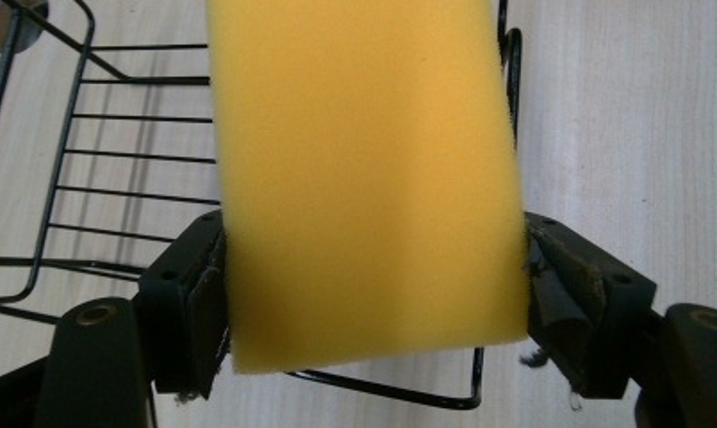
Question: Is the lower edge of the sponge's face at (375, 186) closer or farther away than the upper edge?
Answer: closer

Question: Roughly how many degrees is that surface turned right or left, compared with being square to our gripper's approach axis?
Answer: right by 1°

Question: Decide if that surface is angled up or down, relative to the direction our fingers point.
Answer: up

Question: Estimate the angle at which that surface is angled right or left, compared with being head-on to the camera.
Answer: right by 6°

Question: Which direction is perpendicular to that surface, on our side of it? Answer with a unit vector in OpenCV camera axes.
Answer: [0.07, -0.08, -0.99]

